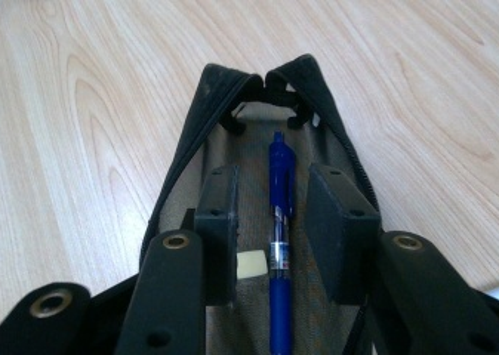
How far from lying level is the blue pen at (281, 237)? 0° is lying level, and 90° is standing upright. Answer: 0°.
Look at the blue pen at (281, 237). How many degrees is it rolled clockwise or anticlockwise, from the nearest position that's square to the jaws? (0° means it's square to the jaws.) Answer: Clockwise by 4°.
